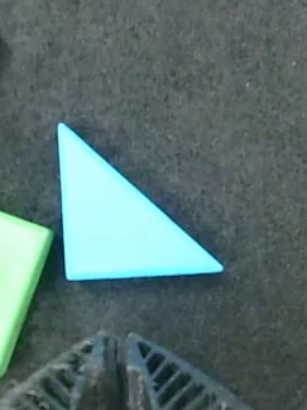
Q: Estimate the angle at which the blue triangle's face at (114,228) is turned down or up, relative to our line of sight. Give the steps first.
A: Normal (right, down, forward): [-0.03, -0.10, -0.99]
Result: 3° up
